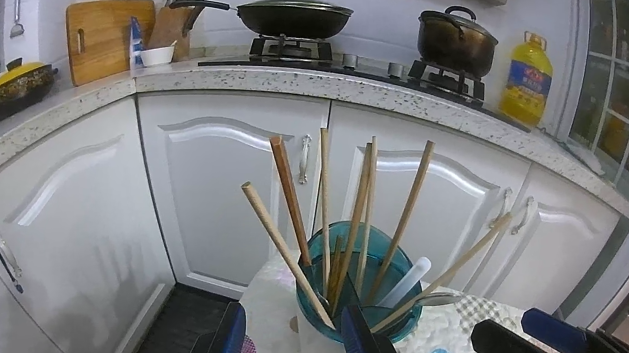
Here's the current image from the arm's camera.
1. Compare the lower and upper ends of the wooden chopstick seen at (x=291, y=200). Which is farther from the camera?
the lower end
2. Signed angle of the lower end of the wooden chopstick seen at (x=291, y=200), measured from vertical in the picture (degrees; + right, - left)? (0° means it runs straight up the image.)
14
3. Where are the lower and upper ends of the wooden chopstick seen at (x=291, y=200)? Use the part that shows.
(x=308, y=266) and (x=275, y=135)
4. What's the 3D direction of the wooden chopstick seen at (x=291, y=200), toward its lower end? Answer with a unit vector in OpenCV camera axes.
(0.22, 0.96, 0.17)
